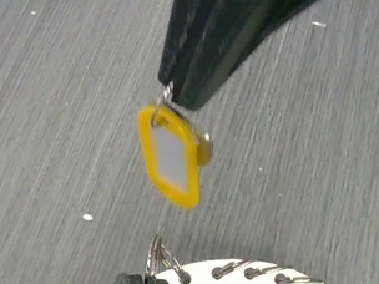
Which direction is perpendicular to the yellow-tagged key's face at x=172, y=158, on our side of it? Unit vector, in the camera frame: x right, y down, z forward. (-0.59, 0.64, -0.49)
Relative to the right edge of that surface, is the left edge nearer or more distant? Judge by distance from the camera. More distant.
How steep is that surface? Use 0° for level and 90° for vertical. 85 degrees.
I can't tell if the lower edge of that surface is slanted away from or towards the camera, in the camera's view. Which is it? Away.
